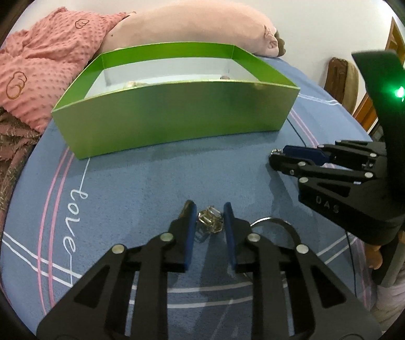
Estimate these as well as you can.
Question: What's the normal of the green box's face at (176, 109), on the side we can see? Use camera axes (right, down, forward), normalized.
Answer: [0.27, 0.80, -0.53]

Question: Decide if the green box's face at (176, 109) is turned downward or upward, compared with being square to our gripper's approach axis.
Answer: downward

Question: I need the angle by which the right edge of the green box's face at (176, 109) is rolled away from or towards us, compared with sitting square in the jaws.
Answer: 17 degrees away from us

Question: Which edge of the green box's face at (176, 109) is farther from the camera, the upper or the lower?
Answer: the lower edge

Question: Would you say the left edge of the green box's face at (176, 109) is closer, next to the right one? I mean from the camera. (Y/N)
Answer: Y

